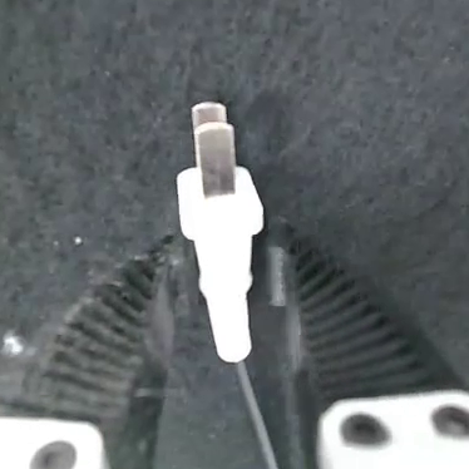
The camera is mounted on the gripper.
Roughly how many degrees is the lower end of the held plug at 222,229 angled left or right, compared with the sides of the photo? 4° right.
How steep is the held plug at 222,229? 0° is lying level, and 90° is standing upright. 8°.
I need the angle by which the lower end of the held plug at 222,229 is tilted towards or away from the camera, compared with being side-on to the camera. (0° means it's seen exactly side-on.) 34° away.
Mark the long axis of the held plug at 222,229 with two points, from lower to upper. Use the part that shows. 231,363 and 213,101
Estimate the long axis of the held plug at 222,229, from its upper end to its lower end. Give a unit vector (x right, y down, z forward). (0.05, 0.84, 0.54)
